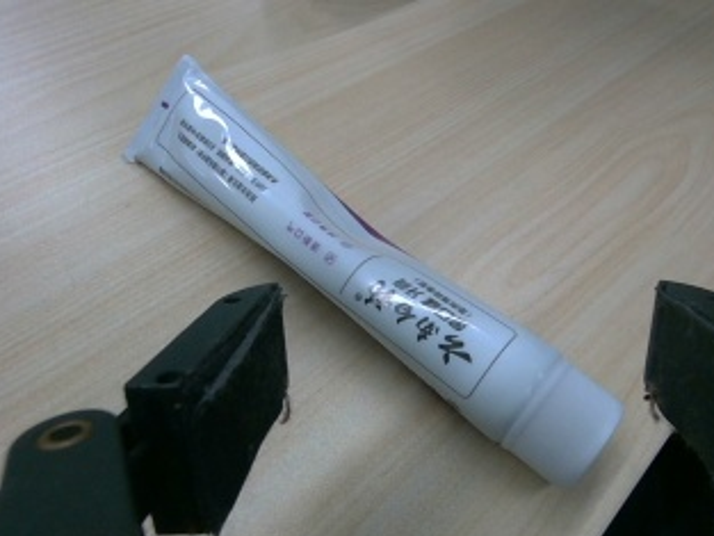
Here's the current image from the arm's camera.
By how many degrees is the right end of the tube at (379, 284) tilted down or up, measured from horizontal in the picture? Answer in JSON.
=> {"direction": "down", "degrees": 38}
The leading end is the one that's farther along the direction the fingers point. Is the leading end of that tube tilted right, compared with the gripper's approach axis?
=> no
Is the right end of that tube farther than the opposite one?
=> no
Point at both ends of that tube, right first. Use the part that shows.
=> (599, 453) and (144, 102)
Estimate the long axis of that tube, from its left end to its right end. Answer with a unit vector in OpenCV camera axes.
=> (0.70, 0.54, -0.47)
